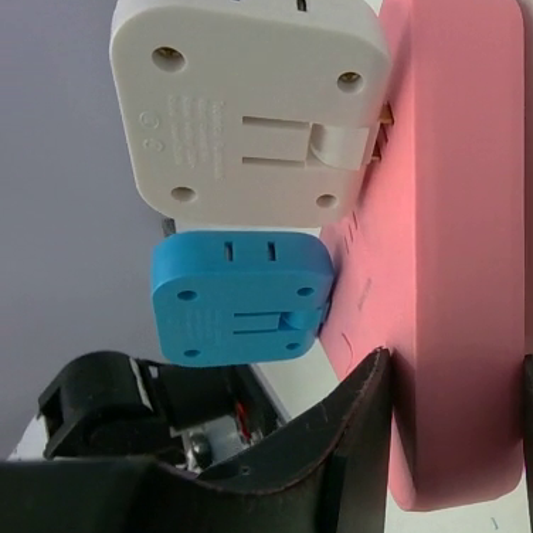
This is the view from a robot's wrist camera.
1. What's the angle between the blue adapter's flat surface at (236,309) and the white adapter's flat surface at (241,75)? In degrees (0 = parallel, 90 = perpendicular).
5 degrees
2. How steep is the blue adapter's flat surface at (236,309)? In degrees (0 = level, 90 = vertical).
76 degrees
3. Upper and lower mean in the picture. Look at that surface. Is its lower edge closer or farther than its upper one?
farther
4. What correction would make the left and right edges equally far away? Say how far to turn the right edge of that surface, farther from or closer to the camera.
turn it 7 degrees closer to the camera
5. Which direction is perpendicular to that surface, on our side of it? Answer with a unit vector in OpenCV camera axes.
[0.09, 0.78, -0.62]
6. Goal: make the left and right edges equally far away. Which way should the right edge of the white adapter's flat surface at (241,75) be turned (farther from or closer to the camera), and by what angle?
0 degrees
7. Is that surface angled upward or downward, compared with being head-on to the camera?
down
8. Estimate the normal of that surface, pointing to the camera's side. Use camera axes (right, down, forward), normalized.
[0.05, 0.83, -0.56]
